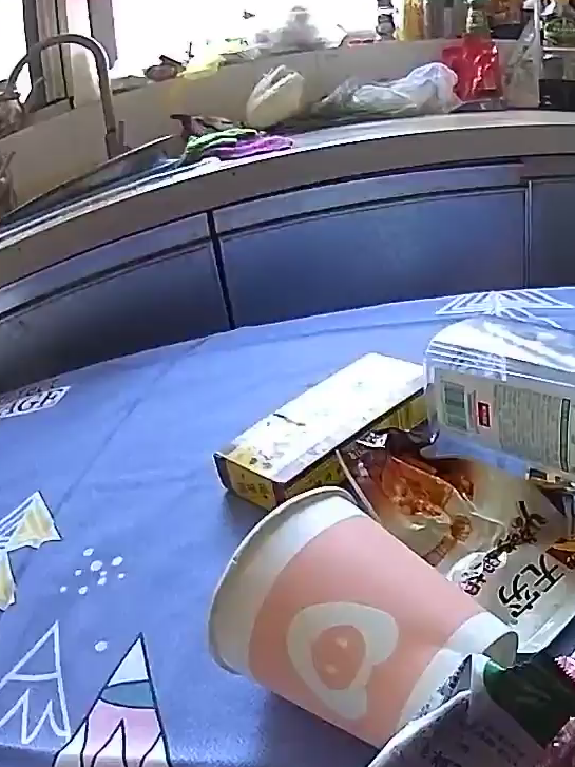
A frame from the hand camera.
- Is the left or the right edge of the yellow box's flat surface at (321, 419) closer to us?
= Right.
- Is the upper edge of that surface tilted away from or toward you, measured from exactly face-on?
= Away.
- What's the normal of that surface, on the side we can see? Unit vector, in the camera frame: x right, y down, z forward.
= (-0.23, -0.87, -0.43)
